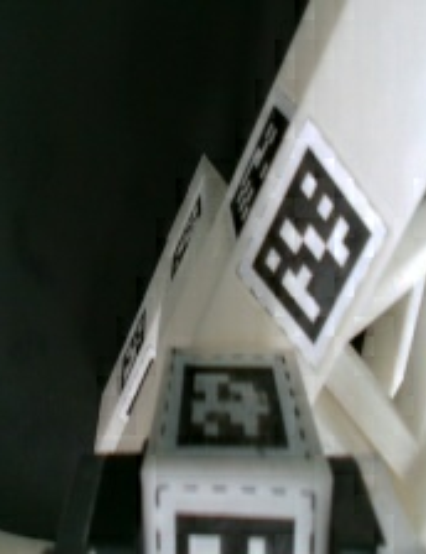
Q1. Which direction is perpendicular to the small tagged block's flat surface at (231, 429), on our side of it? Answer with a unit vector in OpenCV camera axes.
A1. [0.00, -0.94, -0.33]

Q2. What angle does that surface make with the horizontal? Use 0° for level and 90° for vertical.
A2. 89°

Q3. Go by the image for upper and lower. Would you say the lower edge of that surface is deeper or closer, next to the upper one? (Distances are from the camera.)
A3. Closer

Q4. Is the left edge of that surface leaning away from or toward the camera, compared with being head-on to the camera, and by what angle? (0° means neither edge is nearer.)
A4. Toward the camera by 2°

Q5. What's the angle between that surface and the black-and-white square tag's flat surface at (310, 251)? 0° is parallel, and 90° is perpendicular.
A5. 89°

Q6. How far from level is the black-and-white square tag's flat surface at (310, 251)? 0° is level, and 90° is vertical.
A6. 1°

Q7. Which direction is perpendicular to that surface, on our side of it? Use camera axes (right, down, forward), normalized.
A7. [0.04, 0.34, -0.94]

